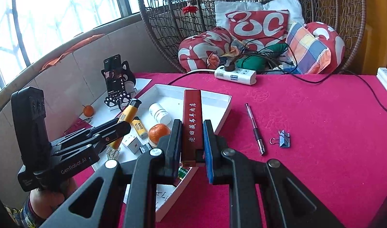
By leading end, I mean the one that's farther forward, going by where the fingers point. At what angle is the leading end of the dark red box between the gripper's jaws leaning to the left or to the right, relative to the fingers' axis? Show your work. Ends: upper (192, 89); lower (192, 166)
Axis, lower to upper (right, down, forward): [0.00, -0.73, 0.69]
Fingers: [-0.01, -0.44, 0.90]
Result: 0 degrees
